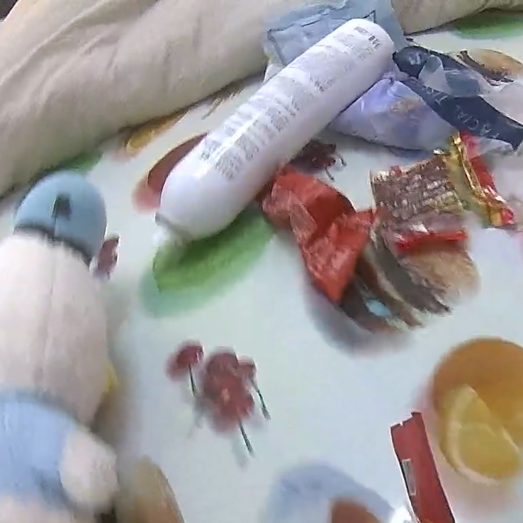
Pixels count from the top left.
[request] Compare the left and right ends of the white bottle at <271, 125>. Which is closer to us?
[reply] left
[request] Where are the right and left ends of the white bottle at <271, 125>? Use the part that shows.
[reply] <385, 32> and <169, 233>
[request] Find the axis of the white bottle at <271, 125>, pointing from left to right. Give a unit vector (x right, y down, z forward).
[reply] x=0.61, y=-0.75, z=0.25
